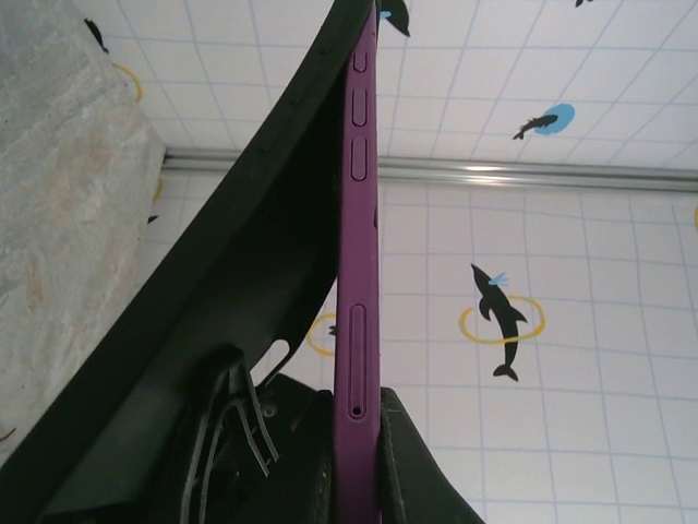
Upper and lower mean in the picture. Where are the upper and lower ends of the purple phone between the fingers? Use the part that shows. (360, 7) and (355, 523)
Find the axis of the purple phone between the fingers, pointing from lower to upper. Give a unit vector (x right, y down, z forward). x=0.02, y=-0.93, z=0.37
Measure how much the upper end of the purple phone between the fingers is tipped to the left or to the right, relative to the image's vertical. Right by 1°.
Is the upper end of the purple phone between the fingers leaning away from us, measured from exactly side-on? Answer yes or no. Yes.
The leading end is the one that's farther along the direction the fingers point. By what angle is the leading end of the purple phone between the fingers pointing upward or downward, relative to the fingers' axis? Up by 41°.
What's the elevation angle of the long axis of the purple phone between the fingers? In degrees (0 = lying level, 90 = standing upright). 2°.
